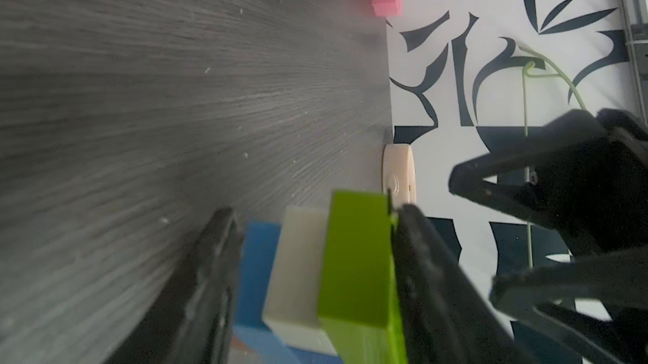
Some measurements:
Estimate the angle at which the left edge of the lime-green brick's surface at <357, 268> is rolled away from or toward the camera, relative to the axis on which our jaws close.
10 deg away.

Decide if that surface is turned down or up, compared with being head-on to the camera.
Up.

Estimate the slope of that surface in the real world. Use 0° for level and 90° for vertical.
84 deg.

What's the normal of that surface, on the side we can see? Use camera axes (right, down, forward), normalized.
(-0.15, -0.38, -0.91)

